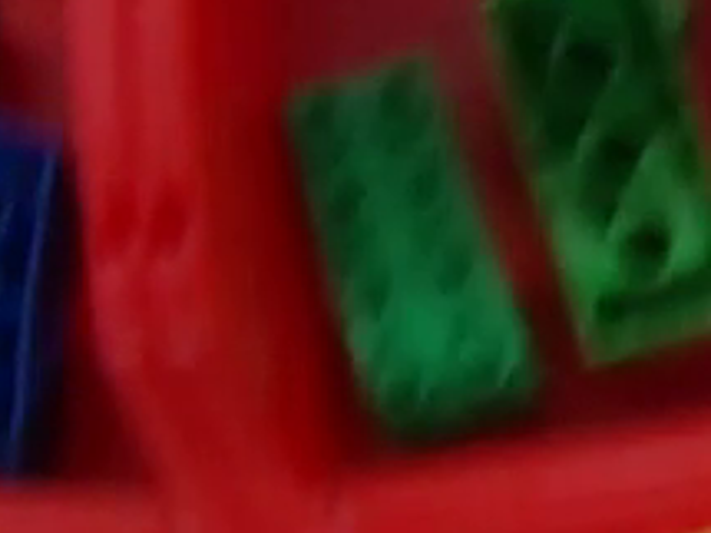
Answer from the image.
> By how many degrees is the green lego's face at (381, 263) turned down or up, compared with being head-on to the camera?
Up by 9 degrees.
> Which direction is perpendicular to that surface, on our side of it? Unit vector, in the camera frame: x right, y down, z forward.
(-0.13, -0.15, -0.98)
